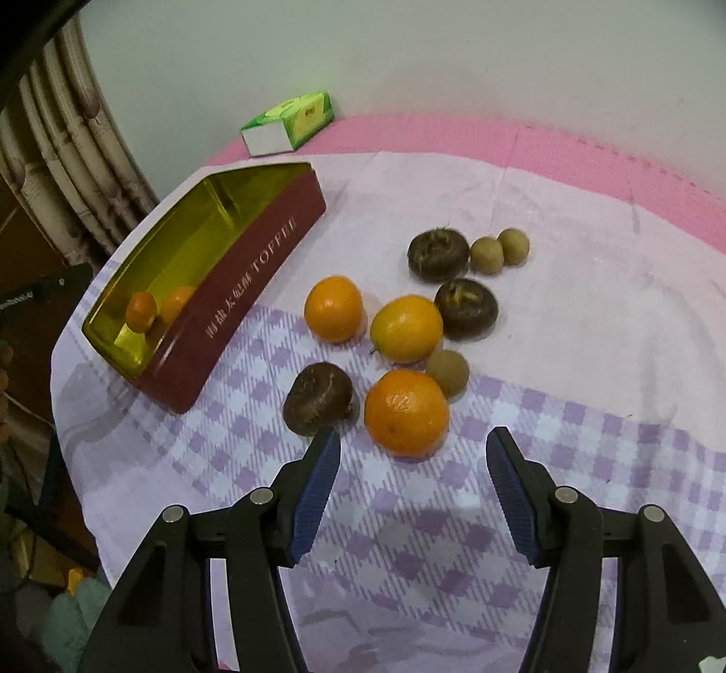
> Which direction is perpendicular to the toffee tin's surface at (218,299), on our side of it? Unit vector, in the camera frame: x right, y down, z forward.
x=0.88, y=0.23, z=-0.42
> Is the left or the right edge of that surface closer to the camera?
The left edge
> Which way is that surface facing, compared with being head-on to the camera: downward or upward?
Downward
